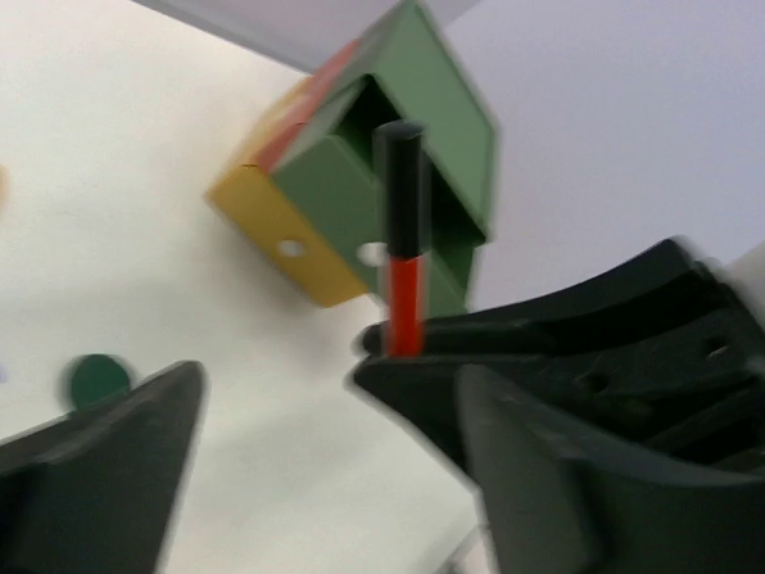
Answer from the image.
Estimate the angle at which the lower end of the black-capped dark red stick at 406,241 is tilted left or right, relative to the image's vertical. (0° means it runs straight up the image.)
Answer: 0 degrees
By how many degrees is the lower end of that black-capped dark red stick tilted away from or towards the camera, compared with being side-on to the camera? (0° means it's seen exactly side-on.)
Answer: away by 33 degrees
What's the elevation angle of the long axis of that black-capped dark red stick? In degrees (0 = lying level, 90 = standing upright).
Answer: 32 degrees
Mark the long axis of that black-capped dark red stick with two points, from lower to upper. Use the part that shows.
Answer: 407,355 and 405,120
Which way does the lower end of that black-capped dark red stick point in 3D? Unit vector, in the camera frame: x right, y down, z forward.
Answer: [0.04, 0.81, 0.58]
